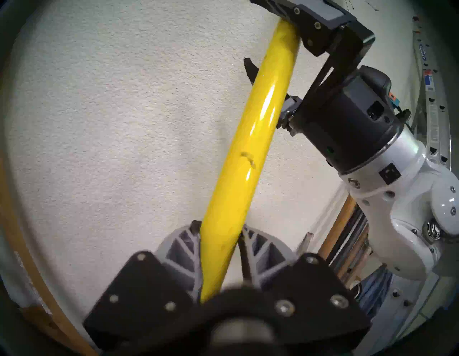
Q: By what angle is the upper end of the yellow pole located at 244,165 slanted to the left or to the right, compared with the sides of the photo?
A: 19 degrees to the right
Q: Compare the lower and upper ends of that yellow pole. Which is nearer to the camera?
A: the lower end
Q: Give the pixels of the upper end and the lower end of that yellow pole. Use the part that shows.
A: 292,22 and 197,299
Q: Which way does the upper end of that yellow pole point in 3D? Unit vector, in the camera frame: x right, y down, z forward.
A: [0.33, -0.94, 0.10]
